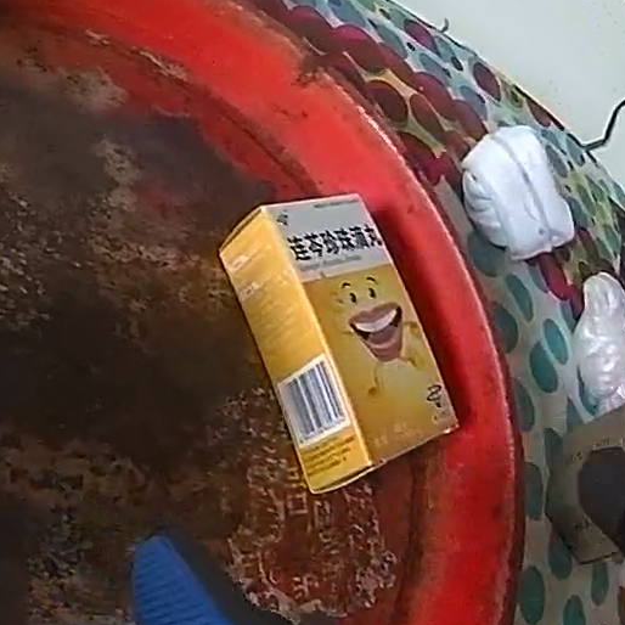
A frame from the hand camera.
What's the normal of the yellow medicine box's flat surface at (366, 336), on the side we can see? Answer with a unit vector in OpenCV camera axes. x=0.59, y=-0.43, z=-0.68
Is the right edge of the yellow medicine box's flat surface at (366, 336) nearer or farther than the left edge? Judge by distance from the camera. farther
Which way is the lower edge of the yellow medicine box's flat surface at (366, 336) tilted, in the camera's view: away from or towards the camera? towards the camera
